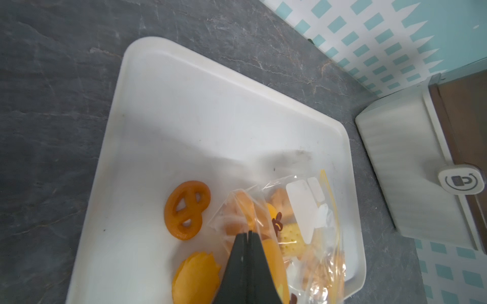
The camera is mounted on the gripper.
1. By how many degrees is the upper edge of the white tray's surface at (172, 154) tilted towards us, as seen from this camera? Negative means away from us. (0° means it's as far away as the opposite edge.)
-10
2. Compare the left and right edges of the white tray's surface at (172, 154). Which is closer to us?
left
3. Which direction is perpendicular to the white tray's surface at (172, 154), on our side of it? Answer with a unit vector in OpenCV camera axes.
[0.56, -0.19, -0.80]
